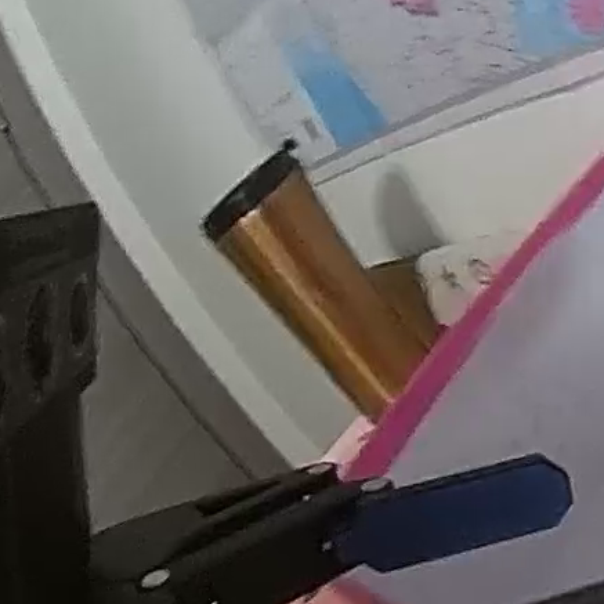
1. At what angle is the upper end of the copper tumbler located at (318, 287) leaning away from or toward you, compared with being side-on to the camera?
15° toward me
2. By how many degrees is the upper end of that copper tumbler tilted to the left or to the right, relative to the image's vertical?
37° to the left
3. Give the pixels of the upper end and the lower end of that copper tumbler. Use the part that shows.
(242, 179) and (401, 392)
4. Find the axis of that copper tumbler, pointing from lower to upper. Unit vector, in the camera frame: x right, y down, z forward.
x=-0.63, y=-0.74, z=-0.25
